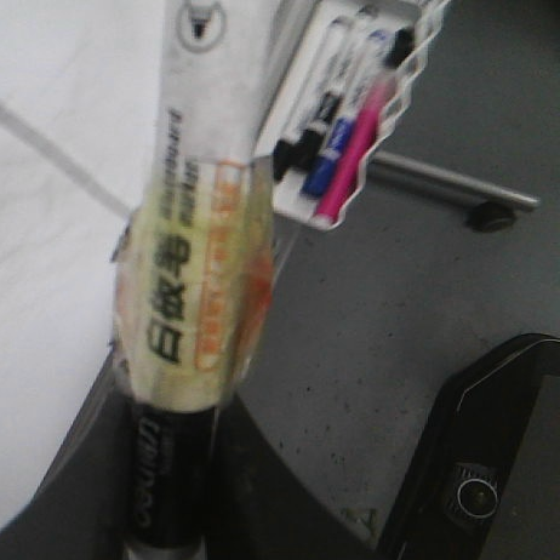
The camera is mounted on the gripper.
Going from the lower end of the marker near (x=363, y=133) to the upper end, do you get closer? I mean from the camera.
No.
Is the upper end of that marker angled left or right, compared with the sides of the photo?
Right.
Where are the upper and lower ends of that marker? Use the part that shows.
(x=408, y=28) and (x=323, y=227)
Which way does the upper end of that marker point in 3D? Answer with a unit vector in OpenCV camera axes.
[0.38, -0.89, 0.26]
